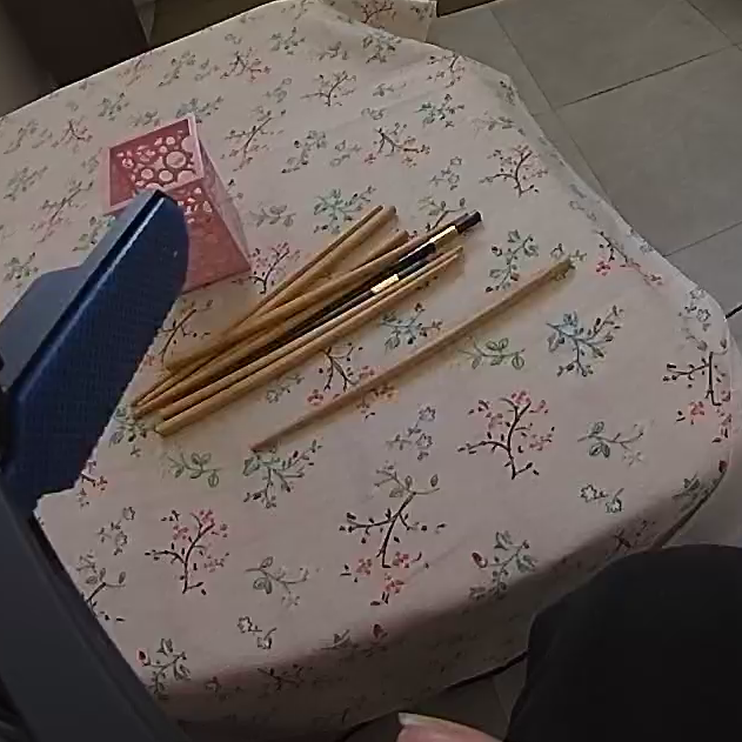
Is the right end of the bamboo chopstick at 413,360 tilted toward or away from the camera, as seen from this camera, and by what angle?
Away by 5°.
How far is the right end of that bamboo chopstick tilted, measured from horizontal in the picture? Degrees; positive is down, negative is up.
-31
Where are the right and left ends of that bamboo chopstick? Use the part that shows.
570,259 and 251,449
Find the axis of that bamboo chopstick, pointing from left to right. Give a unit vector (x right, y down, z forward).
[0.85, -0.52, 0.02]
